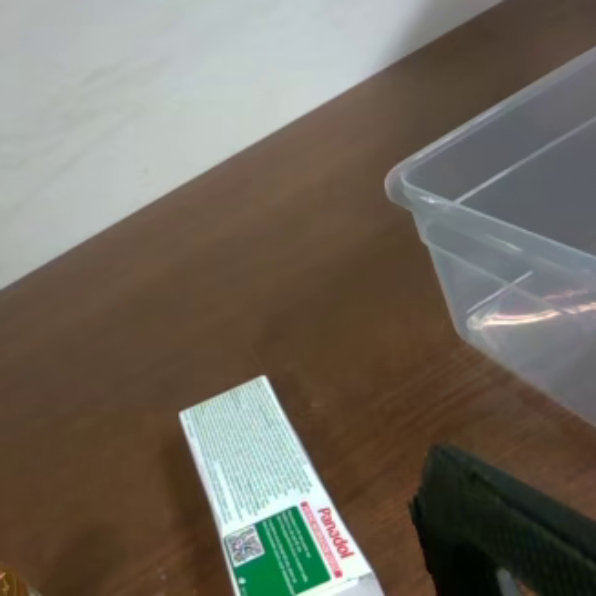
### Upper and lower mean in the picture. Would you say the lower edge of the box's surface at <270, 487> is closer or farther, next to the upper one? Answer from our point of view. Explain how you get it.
Normal (right, down, forward): x=-0.26, y=-0.79, z=-0.55
Result: Closer.

